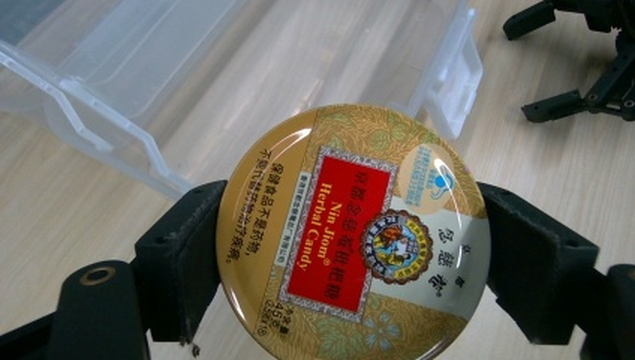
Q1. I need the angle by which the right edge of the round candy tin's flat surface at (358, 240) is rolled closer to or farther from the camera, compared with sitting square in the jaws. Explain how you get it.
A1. Normal (right, down, forward): [-0.03, -0.10, -0.99]
Line between the fingertips: [1.00, 0.00, 0.00]
Result: 2° closer

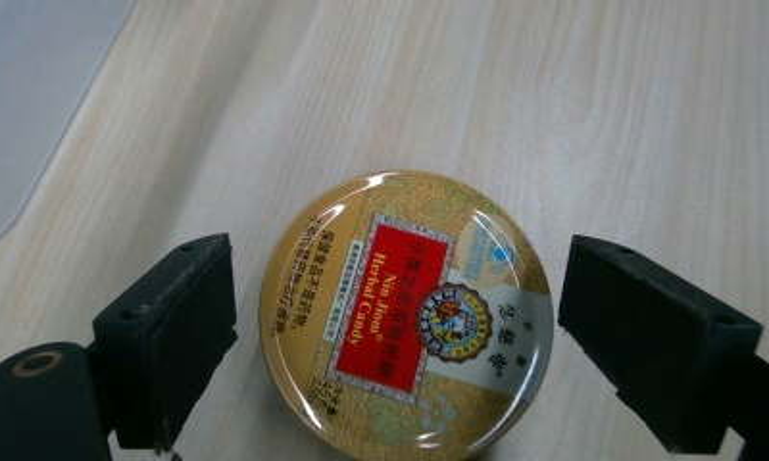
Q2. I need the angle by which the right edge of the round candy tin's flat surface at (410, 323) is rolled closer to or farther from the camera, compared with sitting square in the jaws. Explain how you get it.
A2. Normal (right, down, forward): [0.08, -0.25, -0.97]
Line between the fingertips: [1.00, 0.00, 0.05]
Result: 1° farther

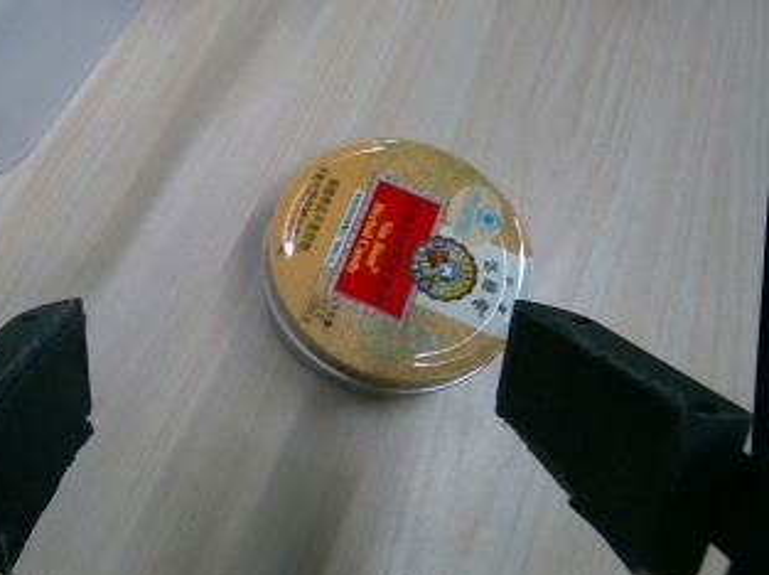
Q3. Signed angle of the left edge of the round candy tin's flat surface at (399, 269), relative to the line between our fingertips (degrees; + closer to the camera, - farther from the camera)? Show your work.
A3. Normal (right, down, forward): [0.27, -0.37, -0.89]
Line between the fingertips: [0.97, 0.00, 0.25]
Result: 3

